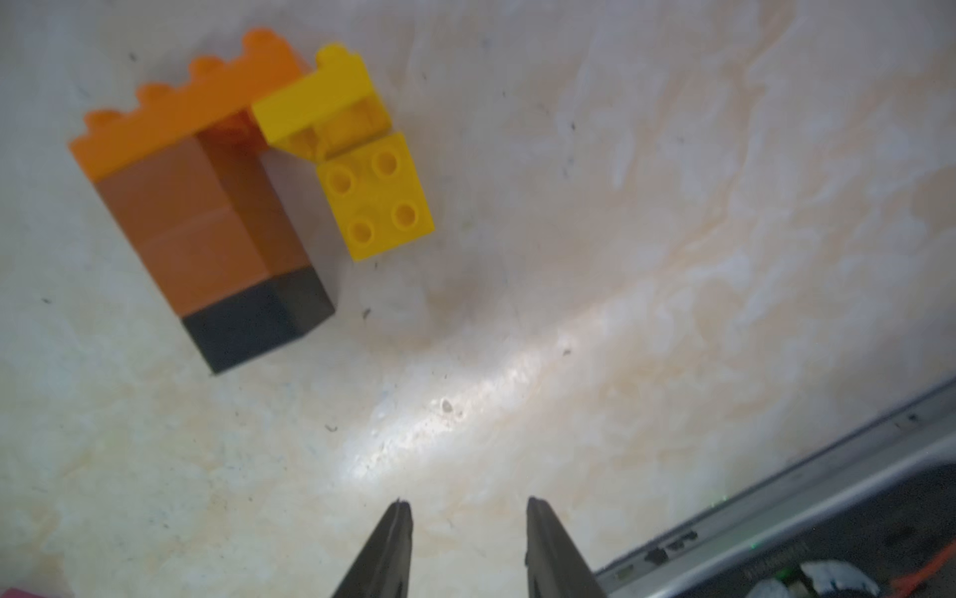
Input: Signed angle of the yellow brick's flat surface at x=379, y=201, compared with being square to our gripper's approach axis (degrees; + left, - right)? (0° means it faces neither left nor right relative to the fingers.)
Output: -6
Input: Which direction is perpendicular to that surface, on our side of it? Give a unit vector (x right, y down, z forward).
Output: x=0.11, y=0.26, z=-0.96
